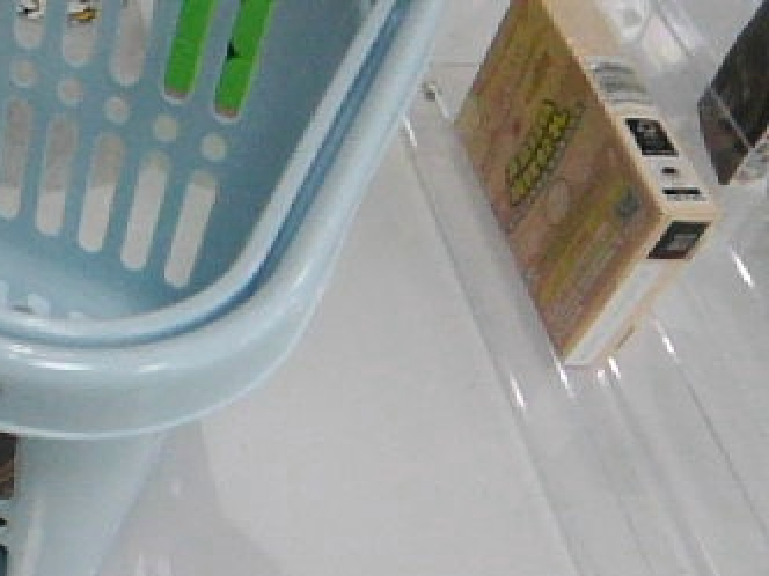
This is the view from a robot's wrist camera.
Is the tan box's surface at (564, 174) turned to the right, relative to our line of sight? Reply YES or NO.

NO

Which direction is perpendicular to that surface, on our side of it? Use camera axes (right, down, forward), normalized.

[-0.90, -0.04, -0.43]

